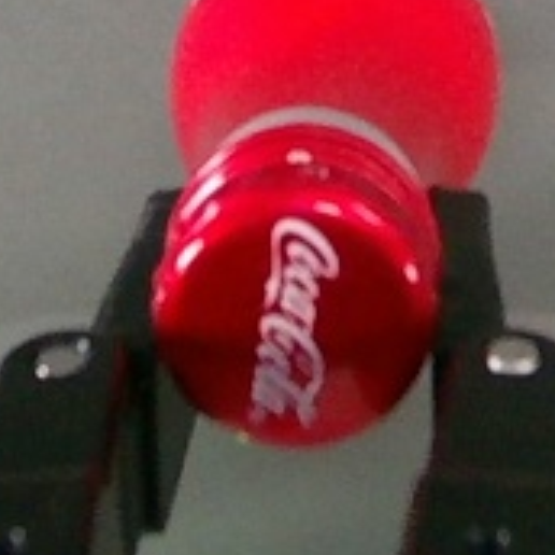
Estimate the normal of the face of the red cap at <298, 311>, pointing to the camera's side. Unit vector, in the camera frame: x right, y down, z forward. x=-0.08, y=0.45, z=-0.89
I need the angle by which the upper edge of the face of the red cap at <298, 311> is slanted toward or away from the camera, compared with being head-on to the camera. toward the camera by 28°
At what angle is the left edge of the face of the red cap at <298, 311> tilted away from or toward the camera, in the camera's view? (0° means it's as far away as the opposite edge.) away from the camera by 4°
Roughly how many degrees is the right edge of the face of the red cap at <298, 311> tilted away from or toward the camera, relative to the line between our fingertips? 0°
